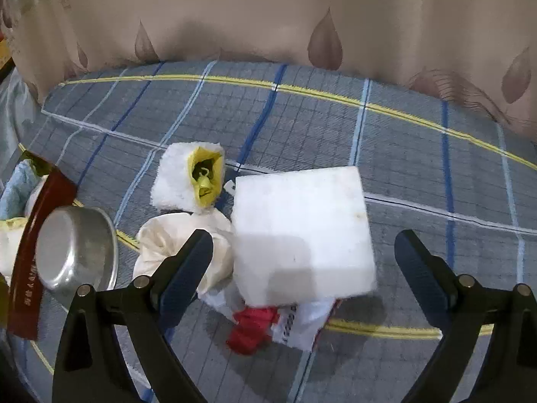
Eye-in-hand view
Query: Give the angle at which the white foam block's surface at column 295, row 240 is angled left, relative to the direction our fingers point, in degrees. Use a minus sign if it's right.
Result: -5
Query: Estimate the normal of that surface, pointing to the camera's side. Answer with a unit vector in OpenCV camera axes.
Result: [-0.07, -0.22, -0.97]
